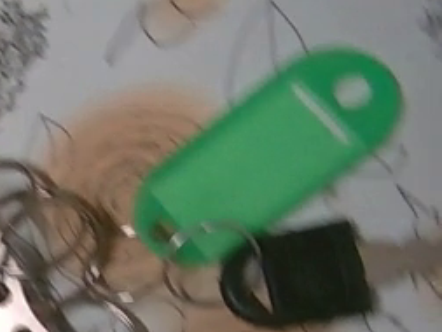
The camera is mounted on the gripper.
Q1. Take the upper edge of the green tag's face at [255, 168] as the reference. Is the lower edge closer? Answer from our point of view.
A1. yes

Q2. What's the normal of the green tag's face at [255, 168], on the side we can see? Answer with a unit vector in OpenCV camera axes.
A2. [0.04, -0.35, -0.94]

